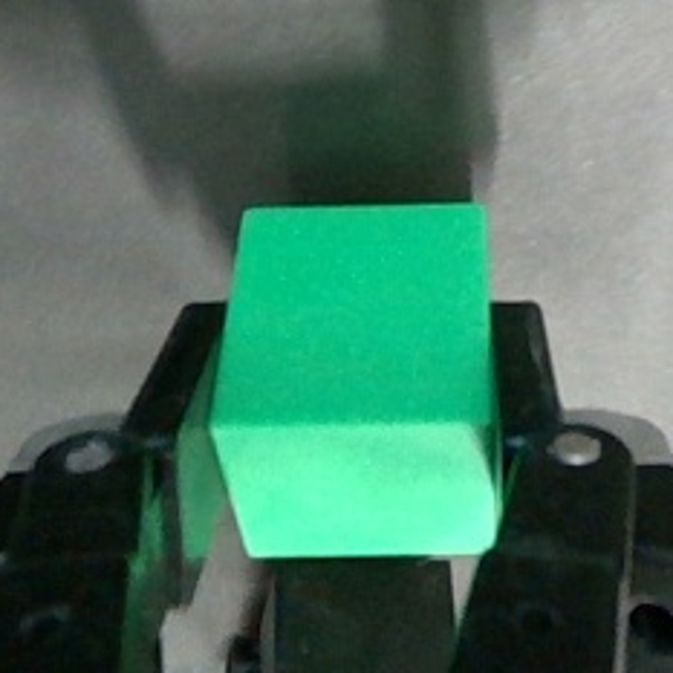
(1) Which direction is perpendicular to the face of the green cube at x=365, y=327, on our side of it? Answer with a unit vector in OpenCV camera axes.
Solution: x=-0.07, y=-0.55, z=-0.83
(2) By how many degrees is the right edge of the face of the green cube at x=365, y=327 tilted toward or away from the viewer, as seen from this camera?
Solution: Toward by 4°.
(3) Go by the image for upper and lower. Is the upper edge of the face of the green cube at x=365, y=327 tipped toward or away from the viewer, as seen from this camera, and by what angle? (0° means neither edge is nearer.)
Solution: Away by 34°.
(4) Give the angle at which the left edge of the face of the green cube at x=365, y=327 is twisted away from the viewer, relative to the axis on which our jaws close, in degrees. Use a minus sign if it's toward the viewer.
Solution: 0
